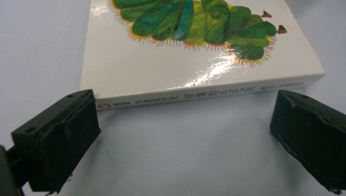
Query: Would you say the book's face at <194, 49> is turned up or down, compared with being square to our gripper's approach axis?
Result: Up
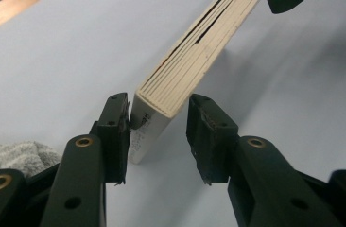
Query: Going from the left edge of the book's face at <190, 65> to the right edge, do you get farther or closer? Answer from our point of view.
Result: Farther
